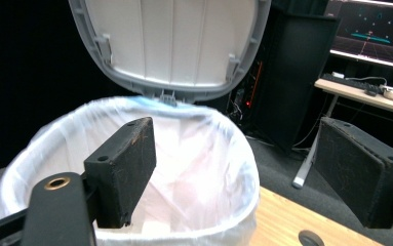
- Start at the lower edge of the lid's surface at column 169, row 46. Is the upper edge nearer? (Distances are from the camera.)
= Yes.
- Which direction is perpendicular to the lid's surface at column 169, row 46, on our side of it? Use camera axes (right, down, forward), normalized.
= (-0.07, 0.74, -0.67)
